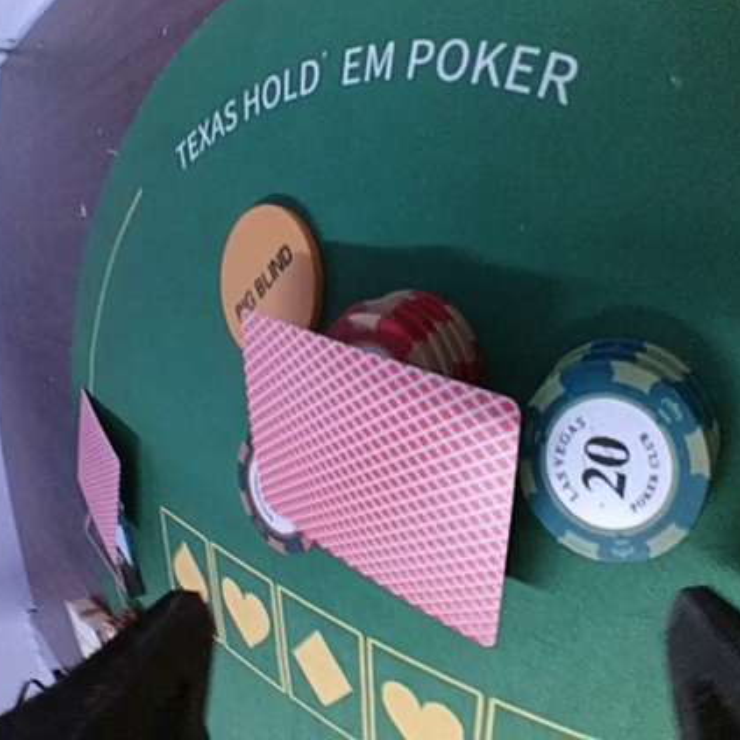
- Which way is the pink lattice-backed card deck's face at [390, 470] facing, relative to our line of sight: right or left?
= left
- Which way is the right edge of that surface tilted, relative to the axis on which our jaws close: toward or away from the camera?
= toward
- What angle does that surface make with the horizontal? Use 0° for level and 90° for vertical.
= 7°
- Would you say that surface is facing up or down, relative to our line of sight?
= down
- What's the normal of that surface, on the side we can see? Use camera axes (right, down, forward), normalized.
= (-0.71, 0.25, -0.66)
